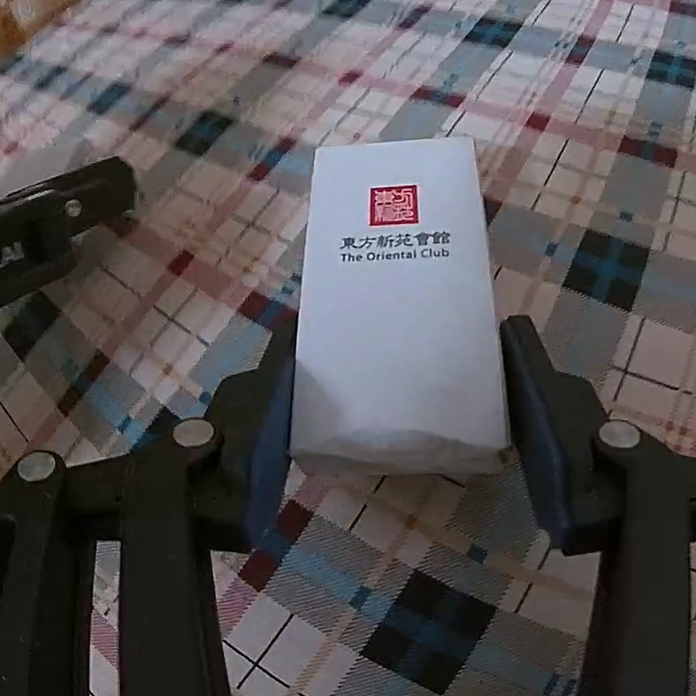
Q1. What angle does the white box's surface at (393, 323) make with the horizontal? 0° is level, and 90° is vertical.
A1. 7 degrees

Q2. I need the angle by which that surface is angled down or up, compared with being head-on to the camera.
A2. 23 degrees up

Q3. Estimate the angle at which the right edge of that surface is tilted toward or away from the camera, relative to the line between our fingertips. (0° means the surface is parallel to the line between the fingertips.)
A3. 4 degrees toward

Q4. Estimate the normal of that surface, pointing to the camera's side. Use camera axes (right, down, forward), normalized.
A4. x=-0.15, y=-0.35, z=-0.92

